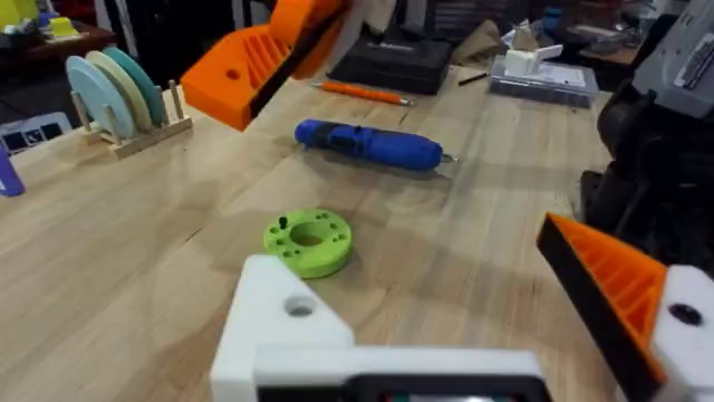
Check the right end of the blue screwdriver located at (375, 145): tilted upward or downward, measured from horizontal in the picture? downward
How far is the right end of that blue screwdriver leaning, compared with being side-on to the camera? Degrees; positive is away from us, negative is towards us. -17
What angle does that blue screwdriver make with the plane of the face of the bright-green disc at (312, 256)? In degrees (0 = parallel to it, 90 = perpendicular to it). 2 deg
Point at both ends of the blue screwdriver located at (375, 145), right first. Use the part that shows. (455, 161) and (296, 128)
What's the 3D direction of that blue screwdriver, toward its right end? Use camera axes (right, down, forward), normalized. [0.93, 0.23, -0.29]
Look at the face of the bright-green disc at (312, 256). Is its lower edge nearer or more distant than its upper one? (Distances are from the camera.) nearer
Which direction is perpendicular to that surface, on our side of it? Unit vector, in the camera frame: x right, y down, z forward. [0.05, -0.80, -0.59]
